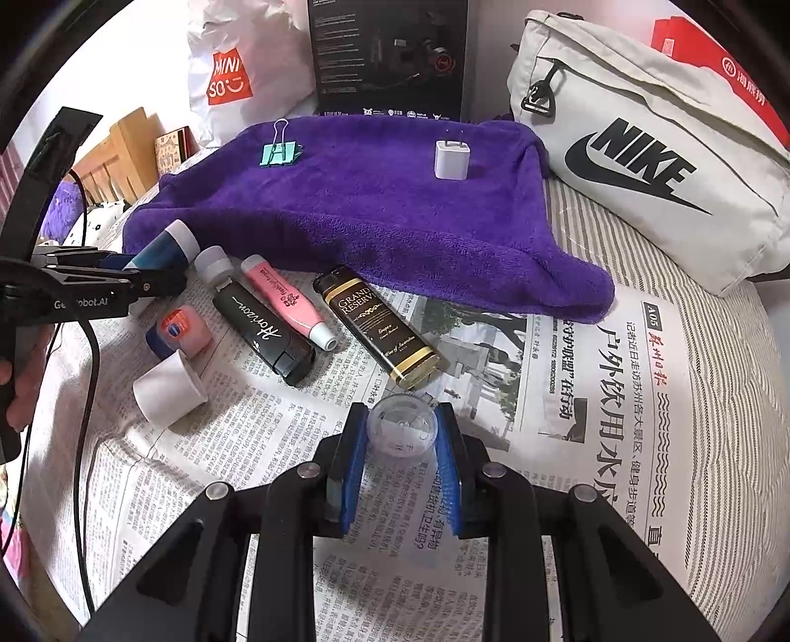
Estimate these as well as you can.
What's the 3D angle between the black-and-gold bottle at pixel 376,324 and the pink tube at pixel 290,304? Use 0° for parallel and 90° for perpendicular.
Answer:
8°
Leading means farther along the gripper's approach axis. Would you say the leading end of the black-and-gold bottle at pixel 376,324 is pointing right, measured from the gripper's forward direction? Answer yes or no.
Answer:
no
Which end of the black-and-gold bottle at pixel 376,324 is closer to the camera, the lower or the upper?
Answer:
the lower end
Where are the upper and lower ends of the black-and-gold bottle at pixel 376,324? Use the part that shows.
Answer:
325,269 and 426,379
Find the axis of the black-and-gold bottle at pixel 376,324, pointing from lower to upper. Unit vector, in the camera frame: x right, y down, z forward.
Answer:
[-0.61, -0.63, 0.48]
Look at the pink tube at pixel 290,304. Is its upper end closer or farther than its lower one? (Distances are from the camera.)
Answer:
farther
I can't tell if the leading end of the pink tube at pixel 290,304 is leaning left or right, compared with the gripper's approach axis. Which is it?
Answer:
left
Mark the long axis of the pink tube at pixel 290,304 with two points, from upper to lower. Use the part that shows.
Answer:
246,257 and 335,349
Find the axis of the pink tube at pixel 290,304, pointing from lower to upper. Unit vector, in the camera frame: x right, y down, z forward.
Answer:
[-0.72, -0.57, 0.40]
